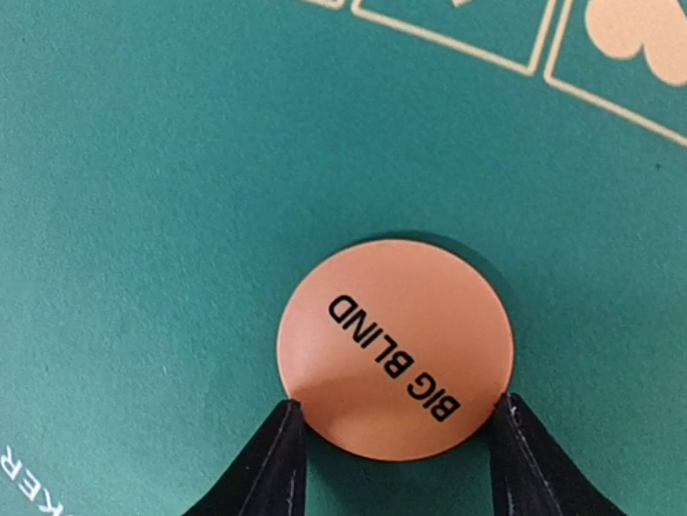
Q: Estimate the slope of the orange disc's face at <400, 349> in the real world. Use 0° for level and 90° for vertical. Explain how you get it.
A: Normal (right, down, forward): (-0.14, 0.03, -0.99)
Up: (-0.12, 0.09, -0.99)
Result: 3°
